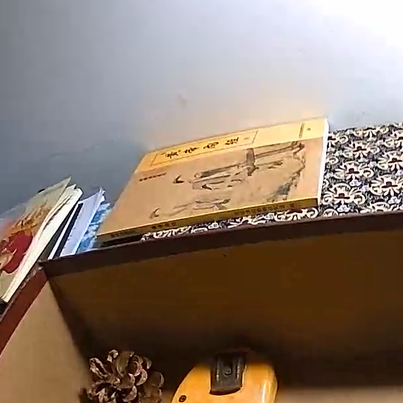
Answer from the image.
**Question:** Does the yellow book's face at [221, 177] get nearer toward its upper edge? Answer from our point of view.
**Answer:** Nope

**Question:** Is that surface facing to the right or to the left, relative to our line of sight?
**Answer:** To the left

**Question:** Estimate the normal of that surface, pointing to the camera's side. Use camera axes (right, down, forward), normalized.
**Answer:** x=-0.35, y=-0.80, z=-0.49

